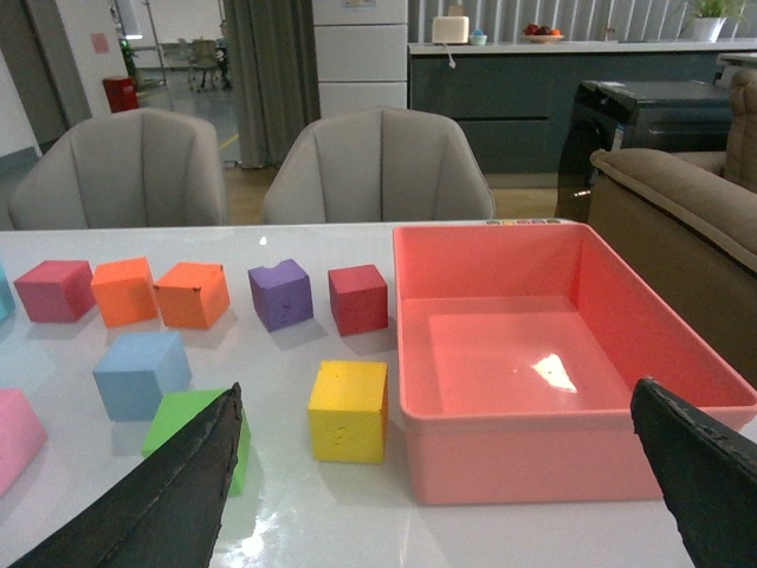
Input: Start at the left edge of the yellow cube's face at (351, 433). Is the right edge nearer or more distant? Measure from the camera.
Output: Nearer.
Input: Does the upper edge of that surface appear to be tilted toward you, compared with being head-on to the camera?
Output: Yes.
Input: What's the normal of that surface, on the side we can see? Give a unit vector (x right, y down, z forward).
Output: [-0.10, 0.50, -0.86]
